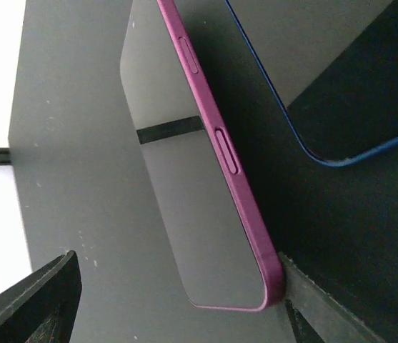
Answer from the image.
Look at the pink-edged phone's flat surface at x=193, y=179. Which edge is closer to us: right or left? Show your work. Normal (right, down, forward): (-0.86, 0.17, -0.47)
Result: Right
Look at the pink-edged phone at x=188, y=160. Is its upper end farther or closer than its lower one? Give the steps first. Ends: upper x=134, y=0; lower x=239, y=316
Axis, lower to upper (right, down, forward): (-0.31, -0.92, 0.23)
Result: Farther
